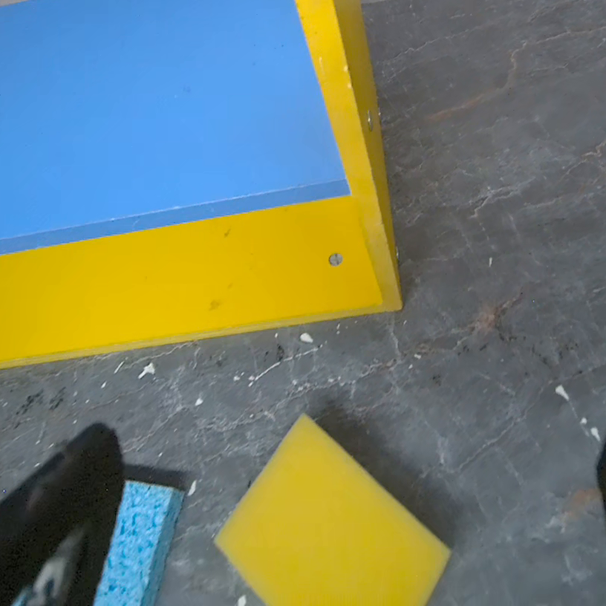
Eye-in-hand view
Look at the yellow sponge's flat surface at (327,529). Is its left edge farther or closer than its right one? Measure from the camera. Farther
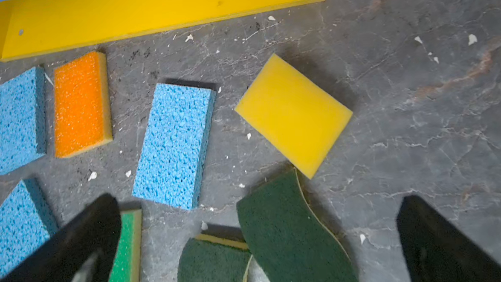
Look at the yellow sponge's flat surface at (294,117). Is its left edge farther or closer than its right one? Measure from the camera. Farther
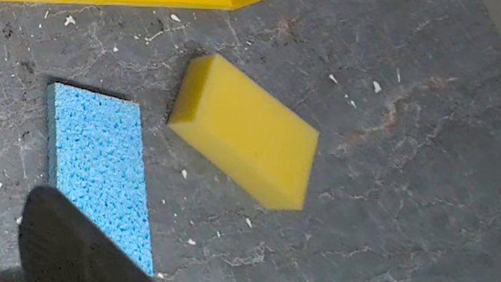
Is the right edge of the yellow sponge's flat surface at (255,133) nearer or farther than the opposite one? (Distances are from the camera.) Farther
